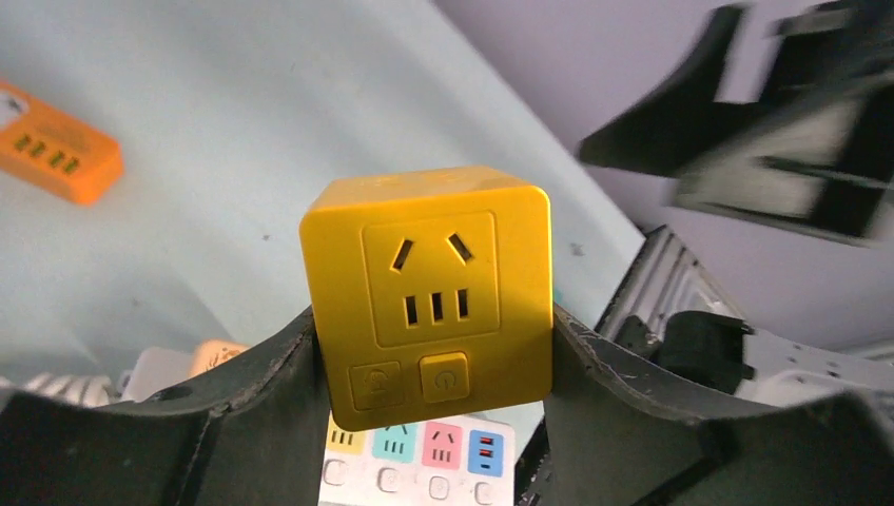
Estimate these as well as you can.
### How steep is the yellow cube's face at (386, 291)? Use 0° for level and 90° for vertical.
44°

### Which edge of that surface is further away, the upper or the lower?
lower

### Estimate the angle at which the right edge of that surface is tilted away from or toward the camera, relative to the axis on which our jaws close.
8° away

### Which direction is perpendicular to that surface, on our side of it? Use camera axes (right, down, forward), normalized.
[0.13, 0.23, -0.96]

